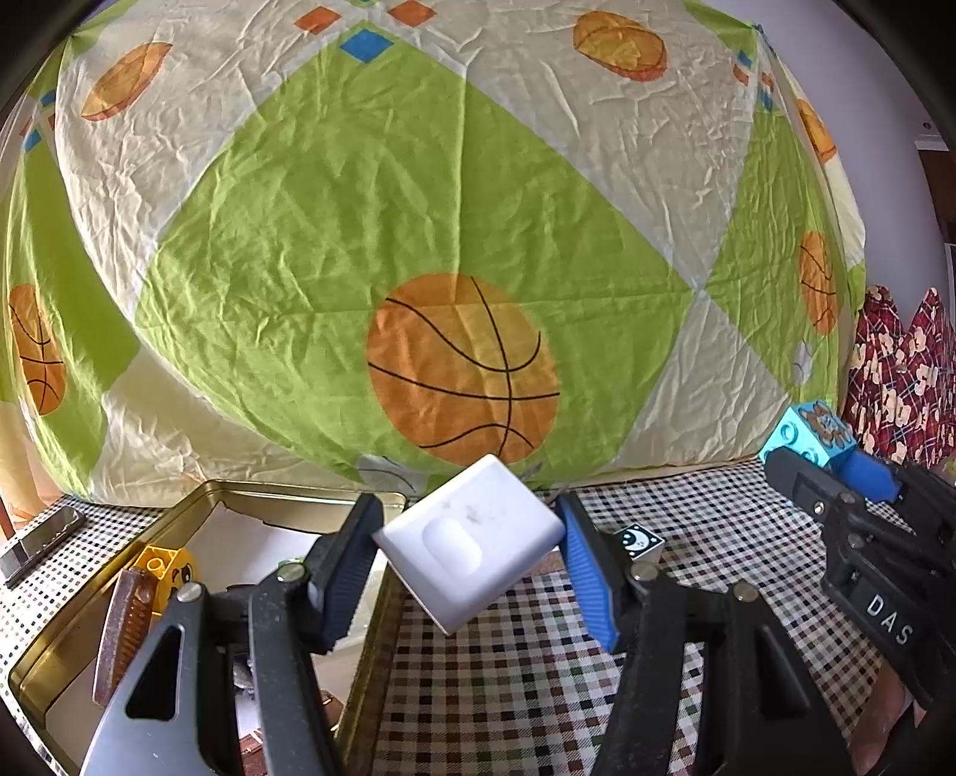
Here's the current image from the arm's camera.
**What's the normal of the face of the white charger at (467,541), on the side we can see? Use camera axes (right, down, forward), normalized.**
x=0.04, y=-0.66, z=-0.75

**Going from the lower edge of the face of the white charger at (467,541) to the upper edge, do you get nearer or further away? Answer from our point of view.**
Further away

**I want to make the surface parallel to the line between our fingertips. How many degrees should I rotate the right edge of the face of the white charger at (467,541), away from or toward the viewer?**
0°

